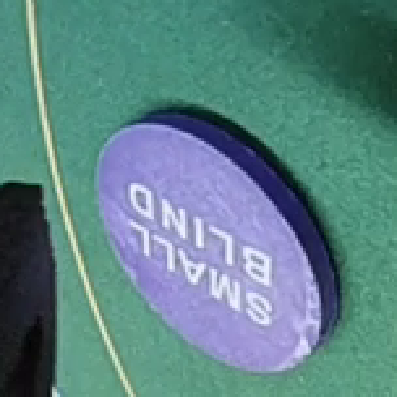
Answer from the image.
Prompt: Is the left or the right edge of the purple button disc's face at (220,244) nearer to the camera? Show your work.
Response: Normal (right, down, forward): (-0.68, 0.46, -0.57)
Result: Right.

